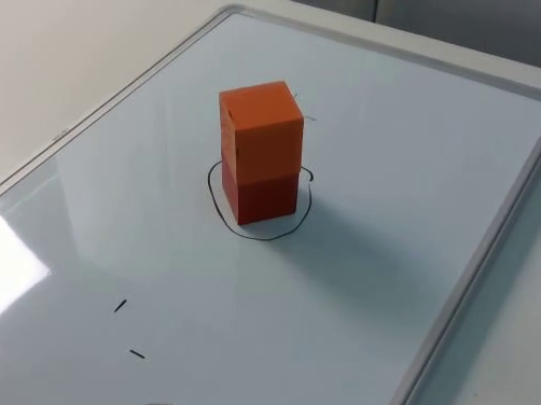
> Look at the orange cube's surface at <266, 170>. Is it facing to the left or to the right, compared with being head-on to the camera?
to the right
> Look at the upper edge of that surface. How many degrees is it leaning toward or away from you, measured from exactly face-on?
toward me by 44°
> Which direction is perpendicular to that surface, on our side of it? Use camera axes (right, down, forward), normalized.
[0.26, 0.70, -0.66]
